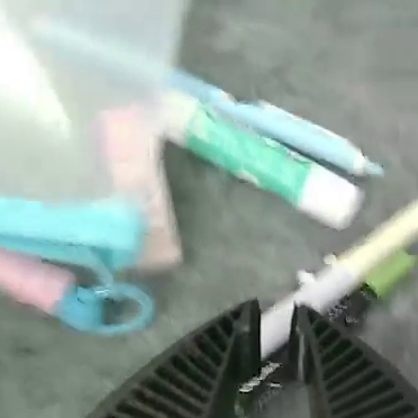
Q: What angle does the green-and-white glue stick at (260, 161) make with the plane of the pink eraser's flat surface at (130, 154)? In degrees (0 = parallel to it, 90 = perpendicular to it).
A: 0°
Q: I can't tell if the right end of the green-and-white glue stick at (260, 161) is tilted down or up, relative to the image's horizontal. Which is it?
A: down
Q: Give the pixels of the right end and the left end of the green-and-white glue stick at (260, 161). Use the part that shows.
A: (355, 213) and (158, 104)
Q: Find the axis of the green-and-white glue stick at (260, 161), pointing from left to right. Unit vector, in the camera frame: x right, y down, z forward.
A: [0.88, 0.47, -0.02]
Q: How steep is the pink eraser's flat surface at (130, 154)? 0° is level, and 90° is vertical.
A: 1°
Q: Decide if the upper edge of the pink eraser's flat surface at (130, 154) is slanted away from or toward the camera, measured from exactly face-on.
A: away
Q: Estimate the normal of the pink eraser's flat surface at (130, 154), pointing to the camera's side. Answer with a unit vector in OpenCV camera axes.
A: [0.15, -0.31, -0.94]
